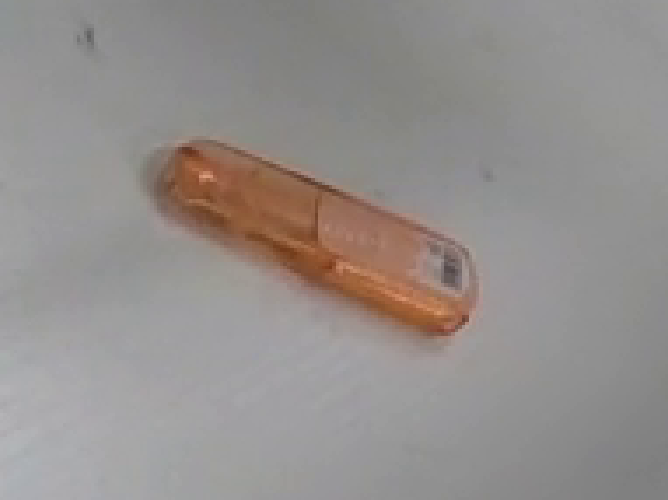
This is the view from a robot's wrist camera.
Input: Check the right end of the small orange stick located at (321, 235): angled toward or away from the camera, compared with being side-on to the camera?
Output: away from the camera
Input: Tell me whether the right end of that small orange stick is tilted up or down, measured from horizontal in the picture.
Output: down
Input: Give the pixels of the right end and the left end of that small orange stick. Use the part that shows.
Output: (474, 307) and (161, 160)
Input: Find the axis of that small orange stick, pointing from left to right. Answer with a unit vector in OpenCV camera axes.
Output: (0.88, 0.40, 0.25)
